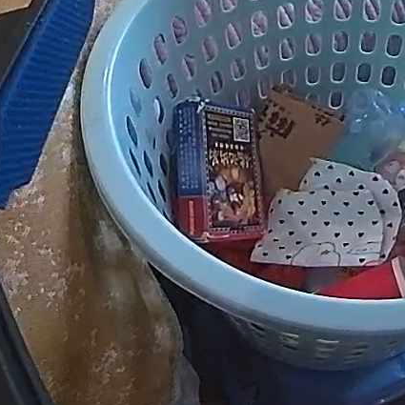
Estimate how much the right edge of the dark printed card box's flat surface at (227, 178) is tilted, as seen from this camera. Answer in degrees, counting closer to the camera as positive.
-50
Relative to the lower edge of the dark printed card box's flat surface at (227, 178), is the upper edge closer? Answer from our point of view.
No
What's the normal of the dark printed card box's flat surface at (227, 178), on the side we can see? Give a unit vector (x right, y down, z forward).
(0.73, -0.10, -0.67)
